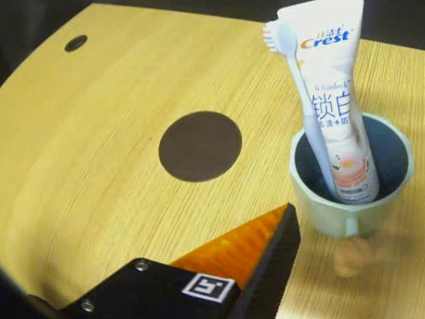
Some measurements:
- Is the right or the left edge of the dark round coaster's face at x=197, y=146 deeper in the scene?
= The left edge.
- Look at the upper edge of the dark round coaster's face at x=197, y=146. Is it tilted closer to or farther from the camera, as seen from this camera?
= Farther from the camera.
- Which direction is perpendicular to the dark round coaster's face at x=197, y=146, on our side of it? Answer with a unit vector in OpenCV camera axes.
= x=-0.33, y=-0.45, z=-0.83
